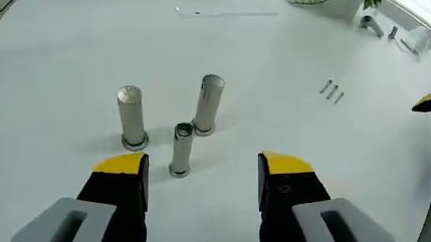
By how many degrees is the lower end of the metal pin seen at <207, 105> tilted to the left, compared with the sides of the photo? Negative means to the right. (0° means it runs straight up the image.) 13
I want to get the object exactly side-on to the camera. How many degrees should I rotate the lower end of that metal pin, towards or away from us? Turn it towards us by 45 deg
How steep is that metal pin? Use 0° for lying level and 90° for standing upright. 88 deg
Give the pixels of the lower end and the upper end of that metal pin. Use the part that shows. <200, 135> and <214, 75>
